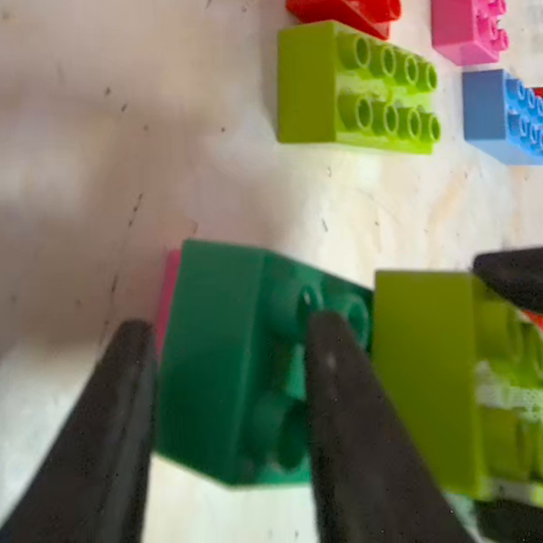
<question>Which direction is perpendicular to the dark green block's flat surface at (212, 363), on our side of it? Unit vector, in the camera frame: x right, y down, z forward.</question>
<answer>(-0.50, -0.15, -0.85)</answer>
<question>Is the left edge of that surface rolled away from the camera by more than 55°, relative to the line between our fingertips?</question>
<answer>no</answer>
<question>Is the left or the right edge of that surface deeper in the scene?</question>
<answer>the left edge</answer>
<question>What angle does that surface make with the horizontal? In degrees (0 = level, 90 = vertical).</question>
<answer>85°</answer>
